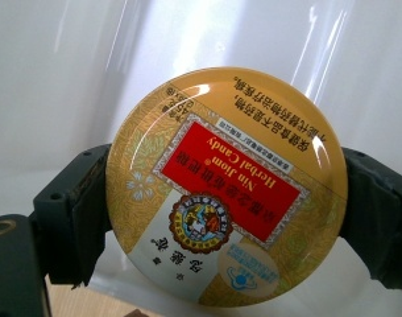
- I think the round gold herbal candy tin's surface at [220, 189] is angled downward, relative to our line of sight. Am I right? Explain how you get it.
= Normal (right, down, forward): (-0.06, 0.12, -0.99)
Result: yep
